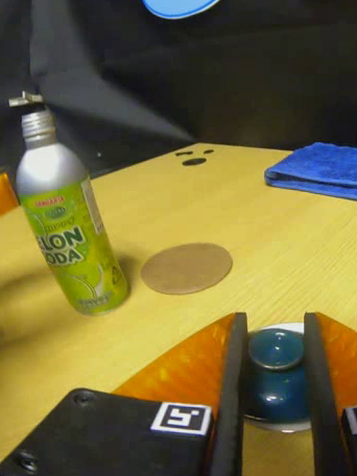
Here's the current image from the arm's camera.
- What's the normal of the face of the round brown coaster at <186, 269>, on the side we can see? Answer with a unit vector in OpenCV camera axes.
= [-0.23, -0.84, -0.50]
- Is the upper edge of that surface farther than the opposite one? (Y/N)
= Y
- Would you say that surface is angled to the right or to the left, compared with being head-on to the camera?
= To the left
